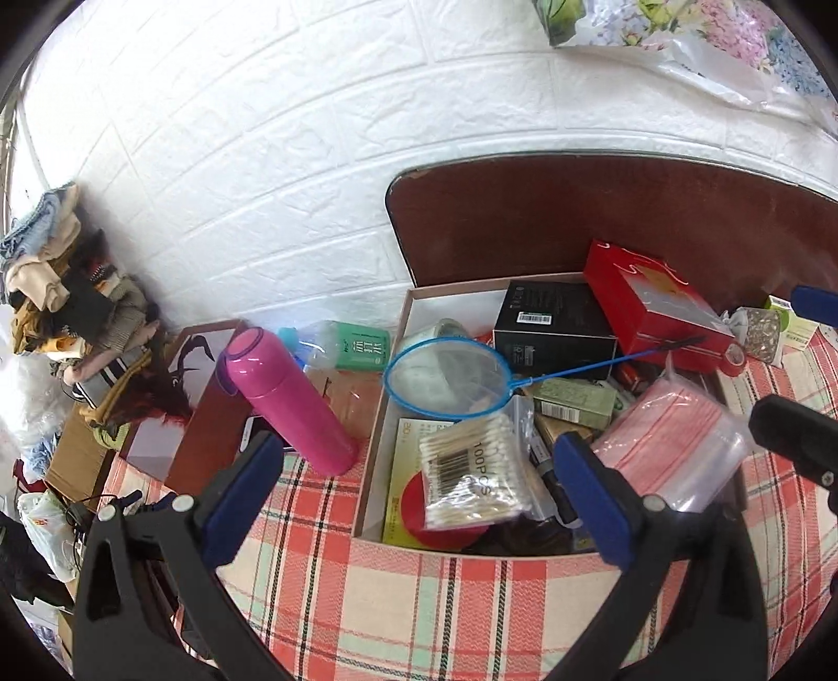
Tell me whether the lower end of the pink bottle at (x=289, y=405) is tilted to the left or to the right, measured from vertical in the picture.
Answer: Right.
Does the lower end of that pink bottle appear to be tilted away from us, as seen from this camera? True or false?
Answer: True.
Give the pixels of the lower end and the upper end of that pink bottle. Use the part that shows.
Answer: (x=345, y=472) and (x=239, y=334)
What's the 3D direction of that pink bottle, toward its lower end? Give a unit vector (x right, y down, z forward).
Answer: [0.27, 0.77, 0.58]
